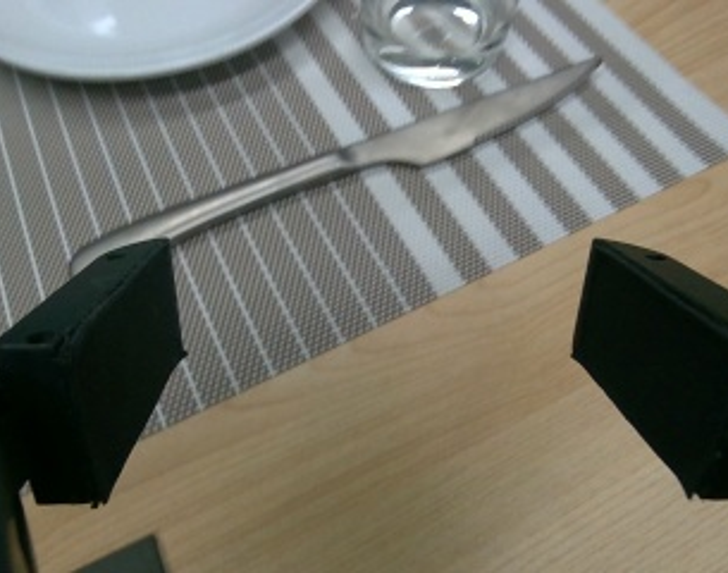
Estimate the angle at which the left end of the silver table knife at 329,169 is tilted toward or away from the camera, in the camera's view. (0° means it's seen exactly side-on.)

toward the camera by 13°

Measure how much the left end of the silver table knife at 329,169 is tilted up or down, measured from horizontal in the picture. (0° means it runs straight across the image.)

down by 18°

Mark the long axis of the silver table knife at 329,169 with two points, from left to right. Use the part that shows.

65,257 and 604,80

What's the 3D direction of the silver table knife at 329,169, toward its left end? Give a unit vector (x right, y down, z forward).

[-0.93, 0.34, -0.17]

